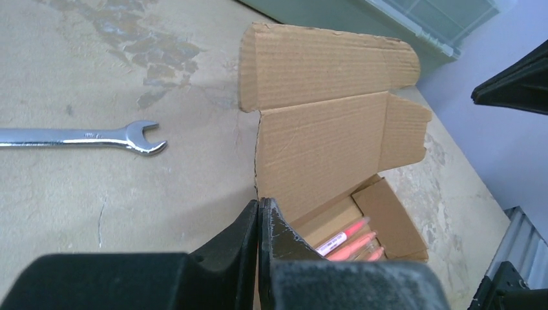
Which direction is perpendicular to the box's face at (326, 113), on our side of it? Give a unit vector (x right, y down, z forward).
(0.63, 0.23, -0.74)
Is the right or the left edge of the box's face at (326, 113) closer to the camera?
the left edge
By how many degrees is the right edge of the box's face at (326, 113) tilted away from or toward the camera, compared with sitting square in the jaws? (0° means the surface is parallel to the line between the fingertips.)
40 degrees away from the camera
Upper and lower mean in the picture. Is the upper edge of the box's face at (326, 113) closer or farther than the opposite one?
closer
